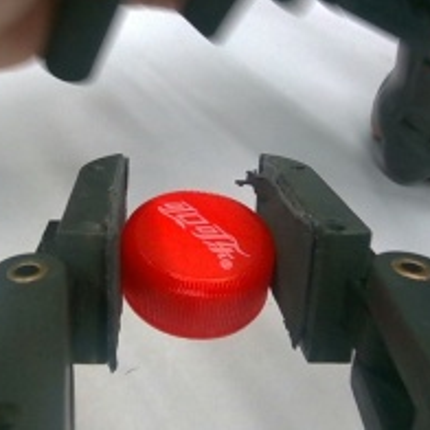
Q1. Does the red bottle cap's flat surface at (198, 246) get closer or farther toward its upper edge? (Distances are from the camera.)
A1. farther

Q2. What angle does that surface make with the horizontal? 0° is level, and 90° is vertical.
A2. 14 degrees

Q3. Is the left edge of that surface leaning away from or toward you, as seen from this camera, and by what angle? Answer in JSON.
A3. {"direction": "toward", "degrees": 9}

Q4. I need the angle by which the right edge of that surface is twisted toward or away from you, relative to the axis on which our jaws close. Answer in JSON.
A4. {"direction": "away", "degrees": 2}

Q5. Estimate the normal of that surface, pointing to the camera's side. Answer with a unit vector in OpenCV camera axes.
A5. (0.13, -0.74, -0.67)

